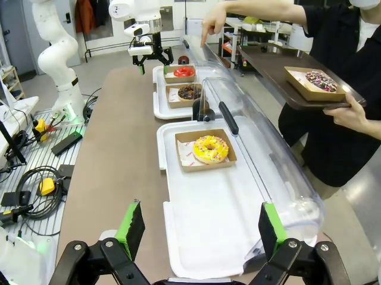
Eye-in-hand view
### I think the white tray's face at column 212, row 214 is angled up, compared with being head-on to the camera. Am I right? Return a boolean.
true

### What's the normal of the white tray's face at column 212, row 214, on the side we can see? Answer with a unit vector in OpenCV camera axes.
x=0.00, y=-0.74, z=-0.67

